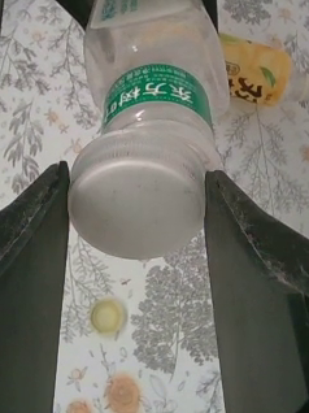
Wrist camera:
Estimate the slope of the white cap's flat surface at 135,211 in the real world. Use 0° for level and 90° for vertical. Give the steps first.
Normal (right, down, forward): [-0.03, 0.62, -0.79]
Up: [0.16, -0.23, -0.96]
Result: 53°.
